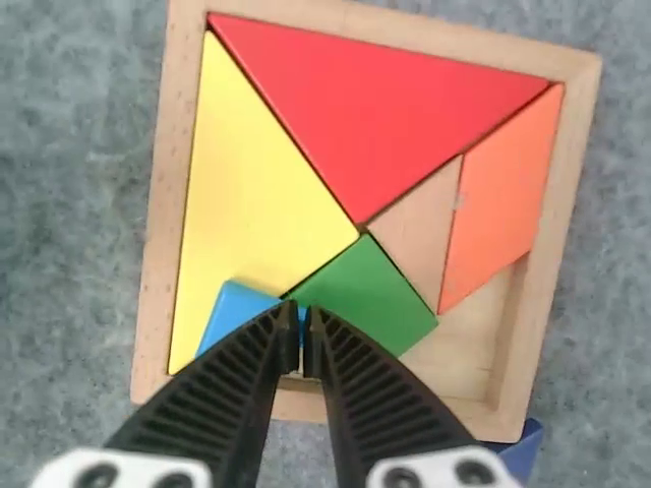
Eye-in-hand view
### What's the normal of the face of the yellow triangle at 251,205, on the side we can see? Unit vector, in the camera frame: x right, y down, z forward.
(0.06, 0.11, -0.99)

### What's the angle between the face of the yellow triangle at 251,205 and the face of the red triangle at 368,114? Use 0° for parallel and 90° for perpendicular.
1°.

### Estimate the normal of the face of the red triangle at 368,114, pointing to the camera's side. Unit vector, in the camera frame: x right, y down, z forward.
(0.06, 0.10, -0.99)

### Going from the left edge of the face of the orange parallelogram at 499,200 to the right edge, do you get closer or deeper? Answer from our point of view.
Deeper.

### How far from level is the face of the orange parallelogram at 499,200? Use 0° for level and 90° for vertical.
0°.

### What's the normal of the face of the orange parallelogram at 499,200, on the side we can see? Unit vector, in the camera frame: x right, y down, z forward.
(0.08, 0.11, -0.99)

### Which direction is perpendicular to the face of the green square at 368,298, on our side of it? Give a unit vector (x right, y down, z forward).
(0.04, 0.12, -0.99)

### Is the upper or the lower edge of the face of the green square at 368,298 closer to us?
Upper.

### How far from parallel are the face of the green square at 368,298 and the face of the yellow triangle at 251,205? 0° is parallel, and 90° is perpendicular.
1°.

